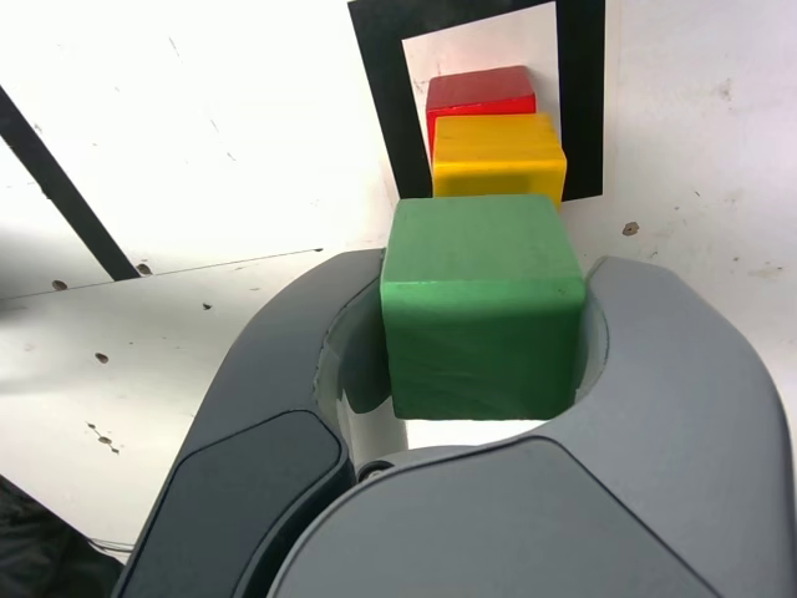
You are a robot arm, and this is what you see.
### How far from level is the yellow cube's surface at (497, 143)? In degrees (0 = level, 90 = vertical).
90°

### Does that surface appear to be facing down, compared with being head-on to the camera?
nope

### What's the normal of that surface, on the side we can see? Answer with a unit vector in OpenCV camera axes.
x=-0.07, y=-0.76, z=-0.64

